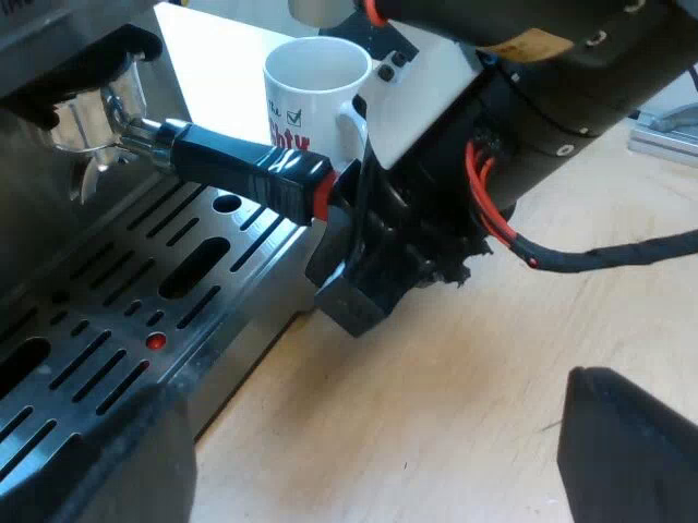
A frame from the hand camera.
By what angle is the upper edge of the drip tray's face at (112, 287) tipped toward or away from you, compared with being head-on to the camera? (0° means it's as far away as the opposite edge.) 45 degrees away
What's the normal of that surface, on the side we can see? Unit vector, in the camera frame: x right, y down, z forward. (0.00, -0.71, -0.71)
